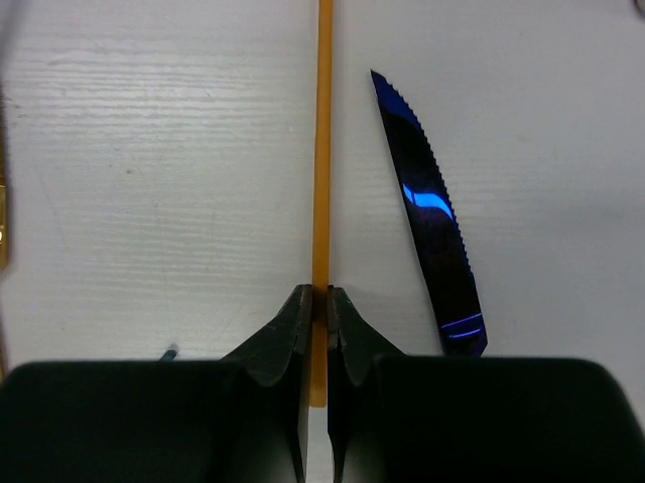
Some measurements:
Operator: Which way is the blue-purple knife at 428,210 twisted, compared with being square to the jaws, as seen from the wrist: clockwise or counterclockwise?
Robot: Counterclockwise.
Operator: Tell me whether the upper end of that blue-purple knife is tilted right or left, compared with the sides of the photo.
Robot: Left.
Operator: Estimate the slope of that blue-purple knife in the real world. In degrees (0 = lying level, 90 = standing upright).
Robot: 1 deg.
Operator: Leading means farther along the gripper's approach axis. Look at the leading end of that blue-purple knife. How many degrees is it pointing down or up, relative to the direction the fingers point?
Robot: Up by 50 deg.
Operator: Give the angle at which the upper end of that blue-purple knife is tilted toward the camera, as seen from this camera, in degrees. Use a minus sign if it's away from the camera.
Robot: 10
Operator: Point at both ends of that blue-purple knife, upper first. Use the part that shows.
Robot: 381,66 and 474,356
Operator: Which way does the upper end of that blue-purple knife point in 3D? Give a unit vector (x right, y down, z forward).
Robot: x=-0.34, y=-0.93, z=-0.15
